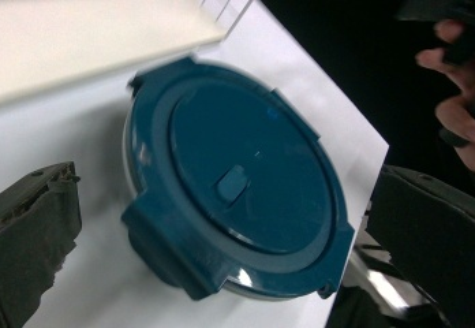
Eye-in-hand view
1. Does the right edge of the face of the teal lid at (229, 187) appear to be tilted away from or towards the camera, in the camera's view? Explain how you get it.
Normal (right, down, forward): x=0.57, y=-0.49, z=-0.66
Result: away from the camera
